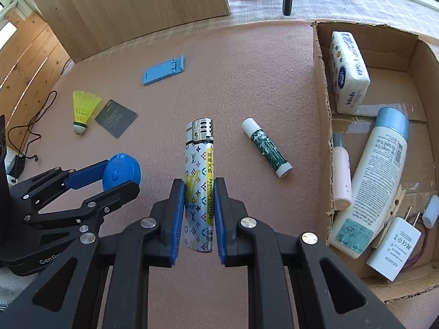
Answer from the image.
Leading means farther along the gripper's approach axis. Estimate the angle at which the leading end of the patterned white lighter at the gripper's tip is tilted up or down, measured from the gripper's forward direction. Up by 58 deg.
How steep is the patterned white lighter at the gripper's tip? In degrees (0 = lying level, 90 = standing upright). 12 deg.
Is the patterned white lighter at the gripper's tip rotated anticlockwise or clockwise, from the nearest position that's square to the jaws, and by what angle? Anticlockwise by 1 deg.
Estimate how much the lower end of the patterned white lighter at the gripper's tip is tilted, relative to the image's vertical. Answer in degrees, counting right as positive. 1
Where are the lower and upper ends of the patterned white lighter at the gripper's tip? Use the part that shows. (200, 252) and (198, 117)
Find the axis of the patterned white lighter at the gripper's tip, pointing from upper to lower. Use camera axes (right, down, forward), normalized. [0.04, 0.99, -0.13]
